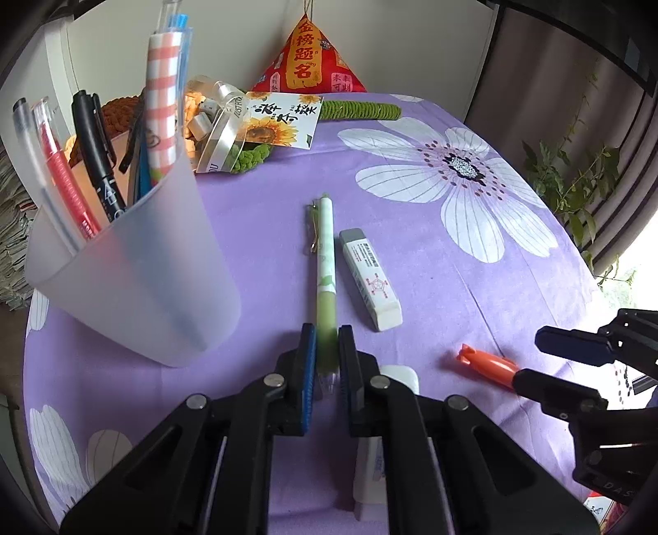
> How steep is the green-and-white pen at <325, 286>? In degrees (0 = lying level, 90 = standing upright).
2 degrees
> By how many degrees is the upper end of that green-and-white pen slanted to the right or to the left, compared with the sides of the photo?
to the left by 1 degree
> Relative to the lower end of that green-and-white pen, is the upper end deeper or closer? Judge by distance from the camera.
deeper
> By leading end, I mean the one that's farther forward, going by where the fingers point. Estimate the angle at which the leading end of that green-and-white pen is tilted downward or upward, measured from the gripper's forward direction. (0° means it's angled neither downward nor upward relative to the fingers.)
upward by 41 degrees
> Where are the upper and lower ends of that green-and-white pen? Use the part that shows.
<323, 194> and <328, 377>
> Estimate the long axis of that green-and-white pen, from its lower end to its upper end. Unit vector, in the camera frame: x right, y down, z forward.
x=-0.03, y=-0.83, z=0.56
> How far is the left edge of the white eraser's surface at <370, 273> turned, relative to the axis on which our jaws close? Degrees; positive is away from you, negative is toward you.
-4
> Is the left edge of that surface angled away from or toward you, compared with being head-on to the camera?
toward me
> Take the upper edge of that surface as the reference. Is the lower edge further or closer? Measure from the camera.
closer
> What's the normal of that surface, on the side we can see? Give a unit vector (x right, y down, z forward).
x=0.08, y=-0.54, z=-0.84
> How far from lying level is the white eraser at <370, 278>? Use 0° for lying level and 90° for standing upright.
2 degrees
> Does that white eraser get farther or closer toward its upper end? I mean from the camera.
farther
